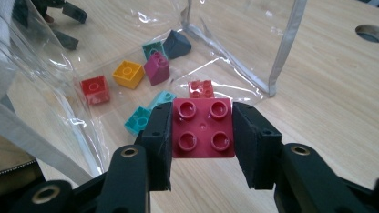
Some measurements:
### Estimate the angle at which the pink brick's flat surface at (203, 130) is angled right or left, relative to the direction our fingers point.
left by 4°

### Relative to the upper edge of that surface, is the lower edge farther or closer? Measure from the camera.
closer

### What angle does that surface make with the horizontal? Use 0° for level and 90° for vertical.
17°

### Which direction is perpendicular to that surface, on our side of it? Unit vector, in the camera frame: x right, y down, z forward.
(-0.04, -0.28, -0.96)

